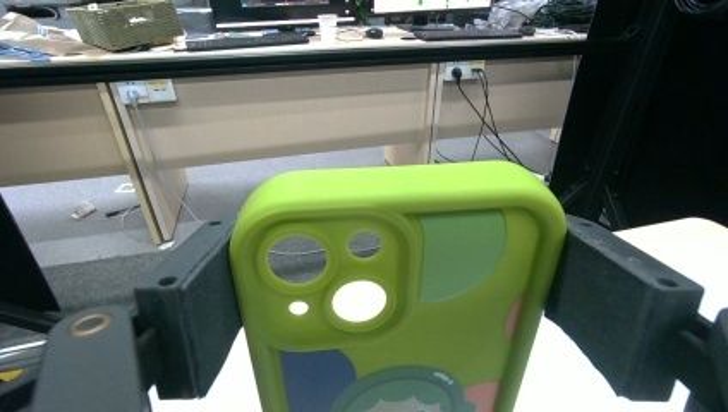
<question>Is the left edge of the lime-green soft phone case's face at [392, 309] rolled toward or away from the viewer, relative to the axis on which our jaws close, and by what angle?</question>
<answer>5° toward</answer>
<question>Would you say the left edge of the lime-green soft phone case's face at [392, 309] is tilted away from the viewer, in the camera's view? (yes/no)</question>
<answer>no</answer>
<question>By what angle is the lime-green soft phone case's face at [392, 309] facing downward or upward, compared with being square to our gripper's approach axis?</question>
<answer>5° down</answer>
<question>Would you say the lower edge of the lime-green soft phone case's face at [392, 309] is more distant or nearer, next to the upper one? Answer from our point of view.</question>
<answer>more distant</answer>
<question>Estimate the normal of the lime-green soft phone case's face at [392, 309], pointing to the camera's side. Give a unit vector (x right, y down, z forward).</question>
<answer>[0.09, 0.38, -0.92]</answer>
